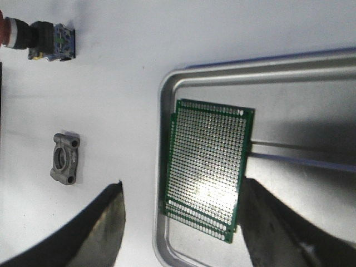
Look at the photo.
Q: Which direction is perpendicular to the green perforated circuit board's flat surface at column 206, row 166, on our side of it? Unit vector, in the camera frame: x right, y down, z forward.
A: x=-0.64, y=0.03, z=-0.77
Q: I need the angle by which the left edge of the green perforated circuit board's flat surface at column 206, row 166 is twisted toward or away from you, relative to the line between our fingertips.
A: 39° away.
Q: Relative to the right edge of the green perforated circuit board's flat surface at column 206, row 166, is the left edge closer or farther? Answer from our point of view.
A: Farther.
